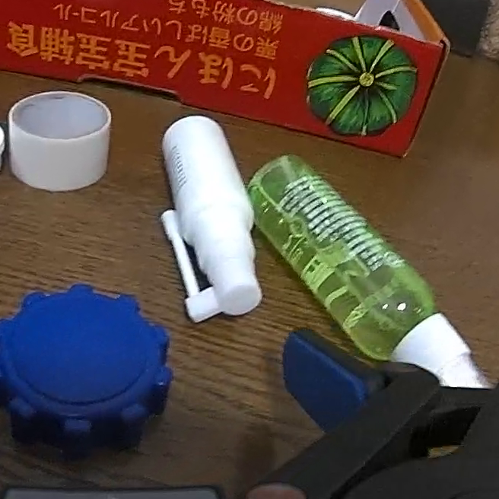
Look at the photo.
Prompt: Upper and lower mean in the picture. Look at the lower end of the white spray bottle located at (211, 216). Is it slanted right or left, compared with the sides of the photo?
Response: Right

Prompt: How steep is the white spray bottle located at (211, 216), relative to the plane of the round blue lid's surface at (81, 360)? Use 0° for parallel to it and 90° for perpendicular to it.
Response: 6 degrees

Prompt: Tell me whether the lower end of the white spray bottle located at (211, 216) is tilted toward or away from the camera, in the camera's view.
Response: Toward the camera

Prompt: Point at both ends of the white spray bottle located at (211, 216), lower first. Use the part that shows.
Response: (226, 317) and (194, 116)

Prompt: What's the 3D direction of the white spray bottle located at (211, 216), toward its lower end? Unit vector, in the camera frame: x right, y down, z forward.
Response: [0.16, 0.80, -0.58]

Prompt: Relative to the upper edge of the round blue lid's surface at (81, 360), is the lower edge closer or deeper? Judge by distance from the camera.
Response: Closer

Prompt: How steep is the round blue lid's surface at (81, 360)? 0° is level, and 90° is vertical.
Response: 7 degrees

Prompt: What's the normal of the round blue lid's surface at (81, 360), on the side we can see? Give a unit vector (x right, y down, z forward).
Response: [0.16, -0.68, -0.72]

